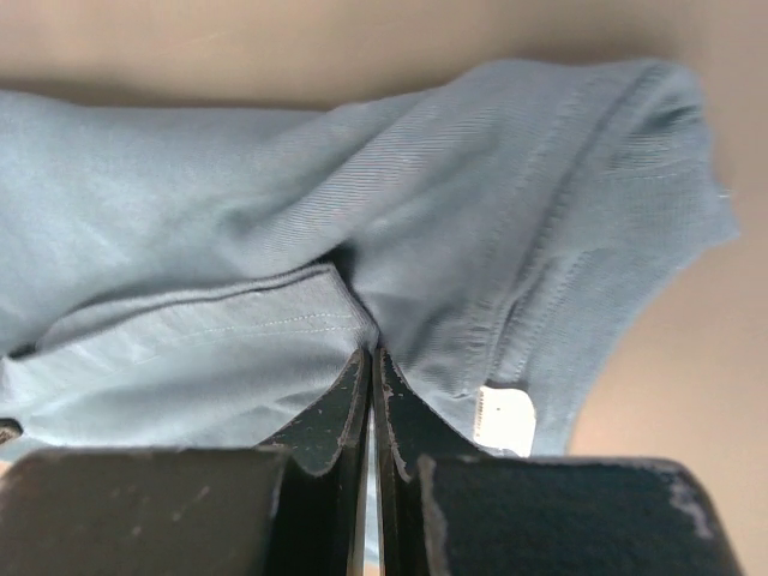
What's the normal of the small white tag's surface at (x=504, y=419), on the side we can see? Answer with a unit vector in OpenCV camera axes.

[-0.22, 0.39, -0.89]

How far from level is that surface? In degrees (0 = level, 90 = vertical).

8 degrees

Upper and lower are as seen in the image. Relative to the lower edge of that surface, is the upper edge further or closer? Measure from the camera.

closer

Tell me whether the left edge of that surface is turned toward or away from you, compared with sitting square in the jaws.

away

